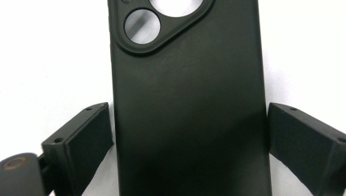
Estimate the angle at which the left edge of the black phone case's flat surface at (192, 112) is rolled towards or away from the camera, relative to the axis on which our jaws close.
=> 0 deg.
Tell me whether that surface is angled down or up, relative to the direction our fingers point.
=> Up.
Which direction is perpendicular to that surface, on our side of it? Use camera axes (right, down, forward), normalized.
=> (0.00, 0.01, -1.00)
